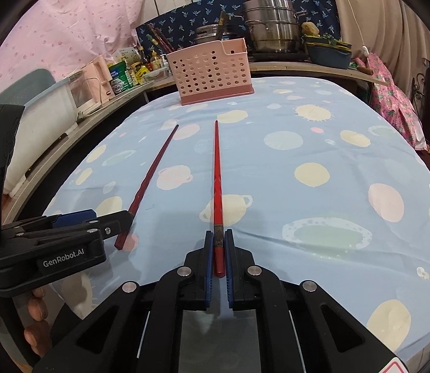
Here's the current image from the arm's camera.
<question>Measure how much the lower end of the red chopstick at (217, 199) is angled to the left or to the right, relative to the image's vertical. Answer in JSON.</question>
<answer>{"direction": "right", "degrees": 1}</answer>
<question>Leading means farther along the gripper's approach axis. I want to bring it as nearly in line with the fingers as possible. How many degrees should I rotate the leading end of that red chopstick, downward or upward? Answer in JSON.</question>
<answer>{"turn": "down", "degrees": 29}</answer>
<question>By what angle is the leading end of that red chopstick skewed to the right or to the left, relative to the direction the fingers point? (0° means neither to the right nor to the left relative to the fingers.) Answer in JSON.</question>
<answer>{"direction": "left", "degrees": 2}</answer>
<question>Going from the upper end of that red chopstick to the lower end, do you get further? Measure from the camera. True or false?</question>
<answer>False.</answer>
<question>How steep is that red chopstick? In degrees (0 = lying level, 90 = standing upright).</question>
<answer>2 degrees.</answer>
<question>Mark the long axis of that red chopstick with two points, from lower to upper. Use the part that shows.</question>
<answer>(219, 277) and (216, 120)</answer>
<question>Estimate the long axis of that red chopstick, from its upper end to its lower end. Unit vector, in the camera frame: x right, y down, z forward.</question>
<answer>(0.00, 0.67, -0.74)</answer>
